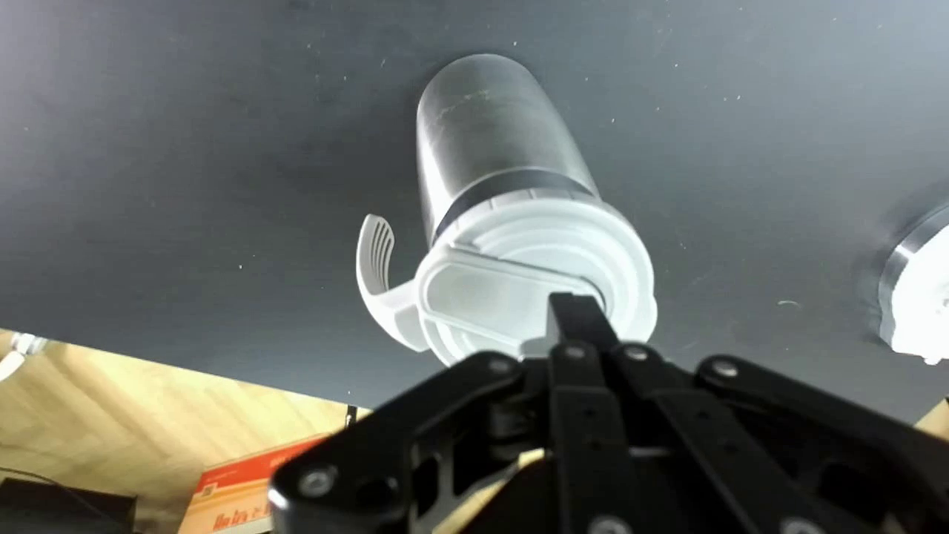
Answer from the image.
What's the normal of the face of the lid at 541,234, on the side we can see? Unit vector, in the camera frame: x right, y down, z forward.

x=0.04, y=0.49, z=-0.87

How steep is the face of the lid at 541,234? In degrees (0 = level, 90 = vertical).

3 degrees

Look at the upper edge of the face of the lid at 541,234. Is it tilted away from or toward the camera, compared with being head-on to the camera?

Toward

